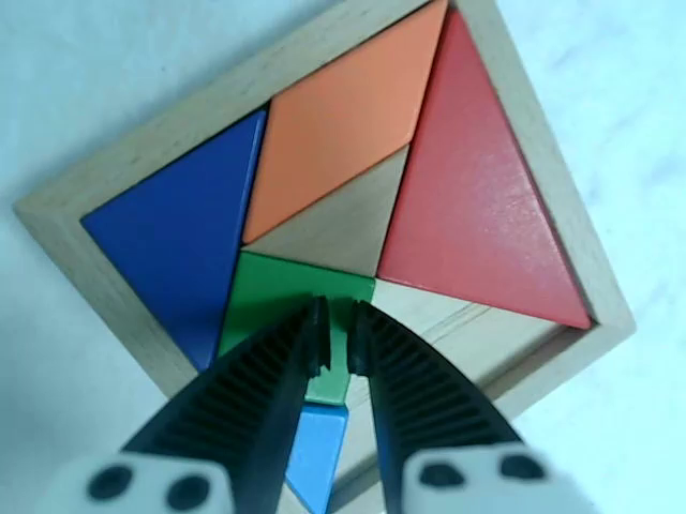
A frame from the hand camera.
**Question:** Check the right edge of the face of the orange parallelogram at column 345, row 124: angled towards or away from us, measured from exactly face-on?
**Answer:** away

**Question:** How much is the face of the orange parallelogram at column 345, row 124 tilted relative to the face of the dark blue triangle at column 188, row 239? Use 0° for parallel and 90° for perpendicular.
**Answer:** 1 degree

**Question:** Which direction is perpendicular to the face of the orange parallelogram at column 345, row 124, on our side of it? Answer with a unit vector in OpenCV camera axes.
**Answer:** [0.20, 0.17, -0.96]

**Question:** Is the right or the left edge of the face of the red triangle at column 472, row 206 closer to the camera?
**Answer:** left

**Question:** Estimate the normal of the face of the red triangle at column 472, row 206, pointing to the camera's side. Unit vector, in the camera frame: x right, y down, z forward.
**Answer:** [0.21, 0.19, -0.96]

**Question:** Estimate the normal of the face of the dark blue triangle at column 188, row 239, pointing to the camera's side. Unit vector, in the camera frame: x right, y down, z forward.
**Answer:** [0.19, 0.19, -0.96]

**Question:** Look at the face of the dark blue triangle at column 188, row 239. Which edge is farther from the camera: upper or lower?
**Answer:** lower

